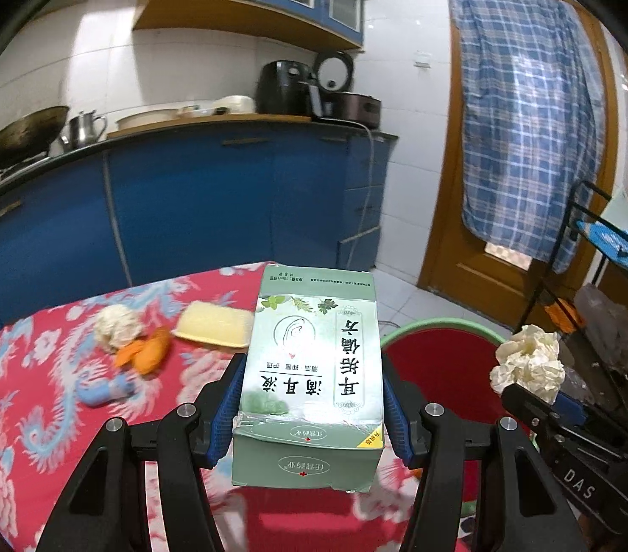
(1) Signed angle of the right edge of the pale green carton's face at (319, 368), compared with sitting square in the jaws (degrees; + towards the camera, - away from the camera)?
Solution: 0
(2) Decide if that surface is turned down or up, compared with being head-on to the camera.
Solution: Up.
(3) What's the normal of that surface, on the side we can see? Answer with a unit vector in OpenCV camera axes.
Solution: [0.02, -0.64, -0.77]
